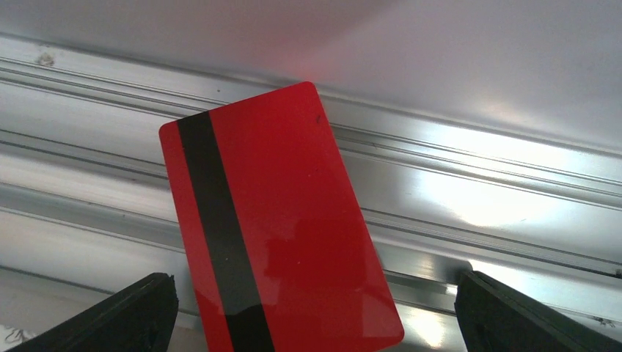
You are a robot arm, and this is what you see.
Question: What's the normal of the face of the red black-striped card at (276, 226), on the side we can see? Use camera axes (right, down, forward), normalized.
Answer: (0.01, -0.28, -0.96)

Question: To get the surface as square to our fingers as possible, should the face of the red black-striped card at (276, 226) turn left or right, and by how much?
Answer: turn it 4° left

